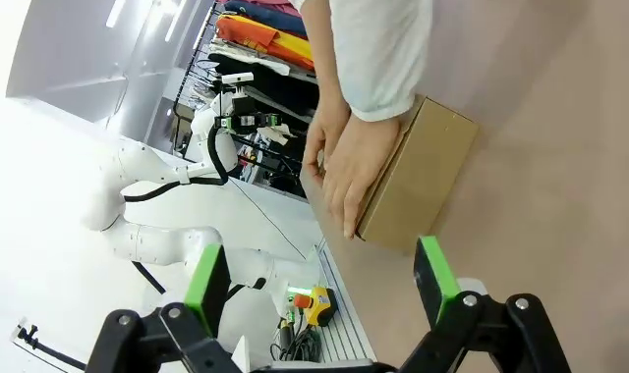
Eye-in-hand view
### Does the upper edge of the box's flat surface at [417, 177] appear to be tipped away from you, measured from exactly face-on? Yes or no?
No

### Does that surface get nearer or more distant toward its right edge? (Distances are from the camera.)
More distant

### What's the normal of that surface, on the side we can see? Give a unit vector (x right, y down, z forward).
[0.18, 0.36, -0.92]

